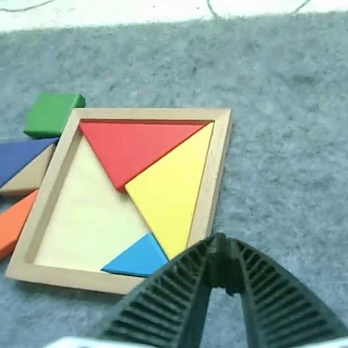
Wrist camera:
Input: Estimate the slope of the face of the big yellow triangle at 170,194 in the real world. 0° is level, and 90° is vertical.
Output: 1°.
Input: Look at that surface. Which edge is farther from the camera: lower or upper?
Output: Upper.
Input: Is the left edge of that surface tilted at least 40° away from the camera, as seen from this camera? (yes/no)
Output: No.
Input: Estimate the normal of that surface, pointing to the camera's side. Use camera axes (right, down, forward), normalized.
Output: x=-0.38, y=-0.43, z=-0.82
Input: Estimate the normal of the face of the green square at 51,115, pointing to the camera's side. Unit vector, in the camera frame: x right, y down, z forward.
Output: x=-0.37, y=-0.42, z=-0.83
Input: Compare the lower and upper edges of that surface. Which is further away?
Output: Upper.
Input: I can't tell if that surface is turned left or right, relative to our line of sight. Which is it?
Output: Left.
